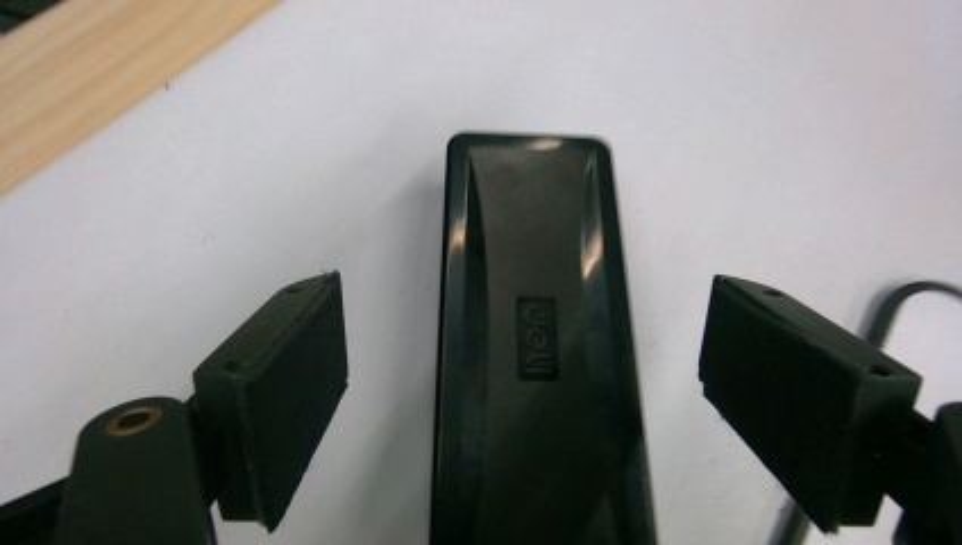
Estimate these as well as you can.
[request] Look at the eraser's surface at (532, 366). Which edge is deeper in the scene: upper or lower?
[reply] upper
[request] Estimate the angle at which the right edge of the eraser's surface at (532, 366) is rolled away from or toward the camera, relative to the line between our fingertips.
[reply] away by 2°
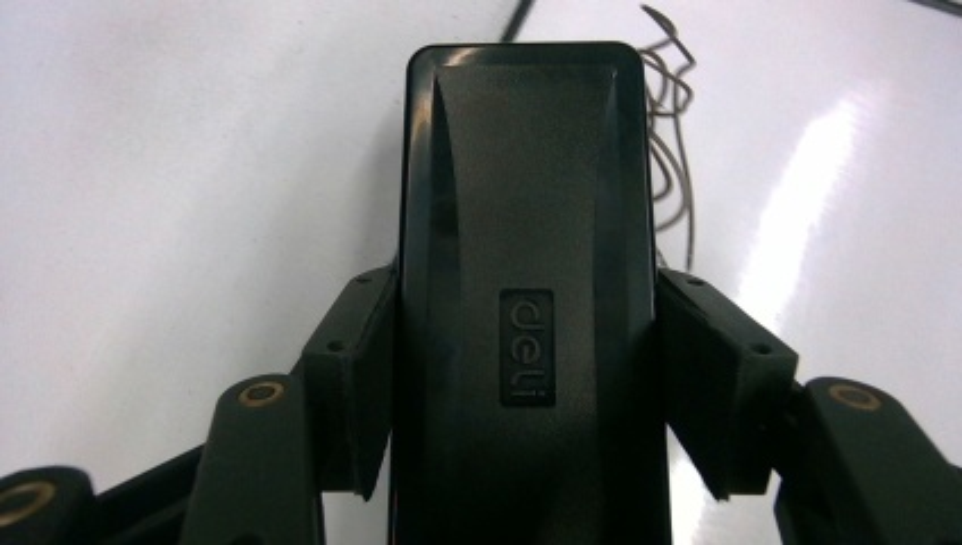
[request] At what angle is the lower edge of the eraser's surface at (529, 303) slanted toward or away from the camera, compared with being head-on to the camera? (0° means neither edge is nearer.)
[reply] toward by 6°
